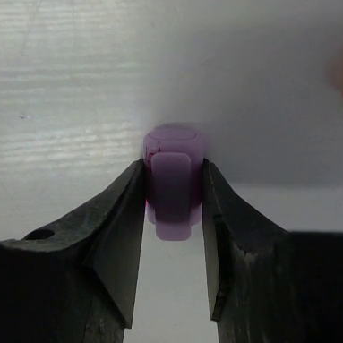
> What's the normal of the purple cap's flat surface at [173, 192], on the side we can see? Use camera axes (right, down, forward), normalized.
x=-0.02, y=0.52, z=-0.85
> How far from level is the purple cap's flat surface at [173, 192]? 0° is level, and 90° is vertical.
5°.
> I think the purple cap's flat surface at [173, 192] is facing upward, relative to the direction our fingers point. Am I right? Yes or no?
Yes.
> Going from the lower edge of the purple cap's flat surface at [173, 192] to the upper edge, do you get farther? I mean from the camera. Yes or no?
No.
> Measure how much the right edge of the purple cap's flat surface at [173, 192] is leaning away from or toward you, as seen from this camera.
1° toward.
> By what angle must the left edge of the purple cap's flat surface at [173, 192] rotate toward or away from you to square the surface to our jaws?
Turn it 2° away from me.
